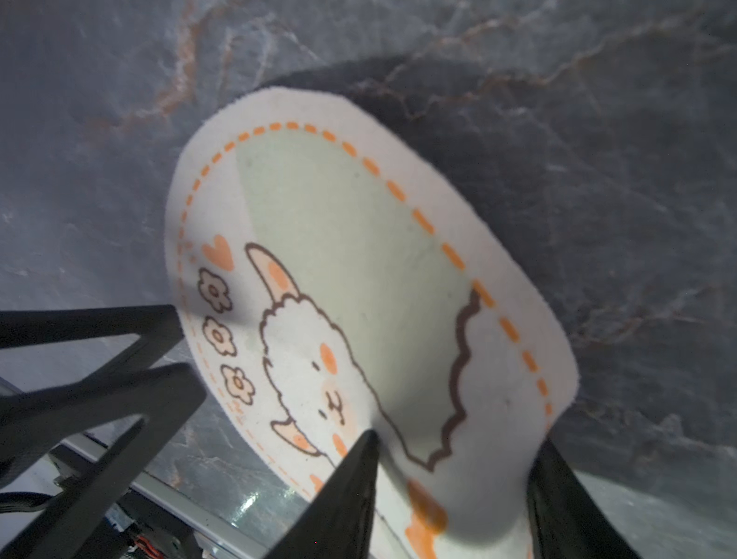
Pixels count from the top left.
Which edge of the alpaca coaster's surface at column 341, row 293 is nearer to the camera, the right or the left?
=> the right edge
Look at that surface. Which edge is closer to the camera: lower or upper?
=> the upper edge
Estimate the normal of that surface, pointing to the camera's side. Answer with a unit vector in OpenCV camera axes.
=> x=-0.62, y=0.31, z=-0.72
